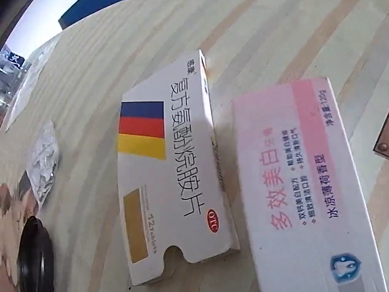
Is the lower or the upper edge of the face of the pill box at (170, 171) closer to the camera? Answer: Lower
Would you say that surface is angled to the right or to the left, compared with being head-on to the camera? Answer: Left
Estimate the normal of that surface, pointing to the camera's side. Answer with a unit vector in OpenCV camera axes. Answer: (-0.48, -0.42, -0.77)
